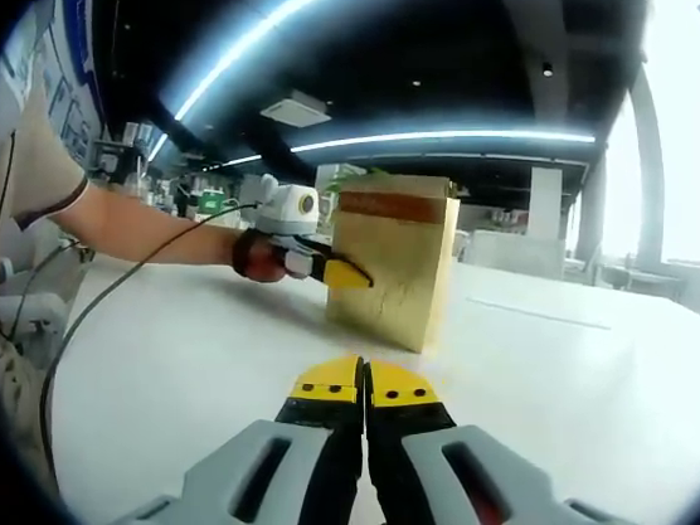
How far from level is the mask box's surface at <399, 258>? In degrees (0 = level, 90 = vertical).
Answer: 89 degrees
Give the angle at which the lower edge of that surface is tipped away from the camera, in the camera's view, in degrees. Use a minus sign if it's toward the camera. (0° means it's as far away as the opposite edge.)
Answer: 4
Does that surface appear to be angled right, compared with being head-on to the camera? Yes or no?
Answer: No
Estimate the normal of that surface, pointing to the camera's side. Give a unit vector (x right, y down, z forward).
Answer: [-0.64, 0.06, -0.76]
